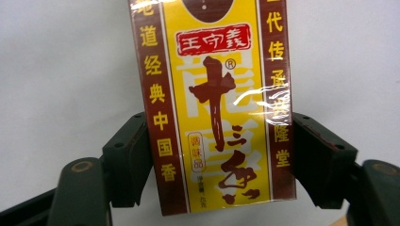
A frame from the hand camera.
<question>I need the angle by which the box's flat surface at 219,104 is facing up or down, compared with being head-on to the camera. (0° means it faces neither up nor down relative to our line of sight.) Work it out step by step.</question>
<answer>Normal (right, down, forward): [0.02, 0.16, -0.99]
Result: 7 degrees down</answer>
